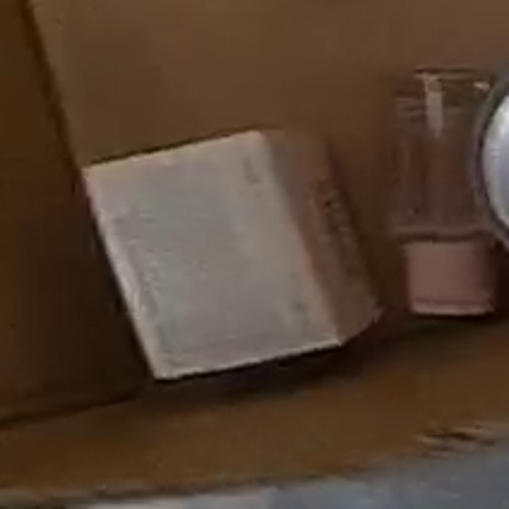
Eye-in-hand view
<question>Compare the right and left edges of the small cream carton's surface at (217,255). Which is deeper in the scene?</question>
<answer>left</answer>
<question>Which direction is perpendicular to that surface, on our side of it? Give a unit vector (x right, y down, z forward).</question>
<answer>x=-0.21, y=0.10, z=-0.97</answer>
